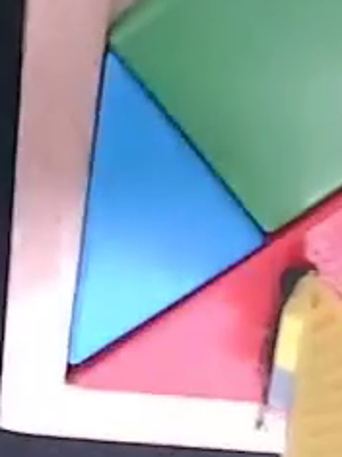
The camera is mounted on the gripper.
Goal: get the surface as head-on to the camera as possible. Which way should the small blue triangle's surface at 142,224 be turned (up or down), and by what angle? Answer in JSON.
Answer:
{"turn": "up", "degrees": 28}
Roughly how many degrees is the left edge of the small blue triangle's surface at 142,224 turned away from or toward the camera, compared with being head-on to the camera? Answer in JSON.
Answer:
{"direction": "toward", "degrees": 4}
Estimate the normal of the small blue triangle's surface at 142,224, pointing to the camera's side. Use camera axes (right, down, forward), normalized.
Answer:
(0.08, 0.48, -0.87)
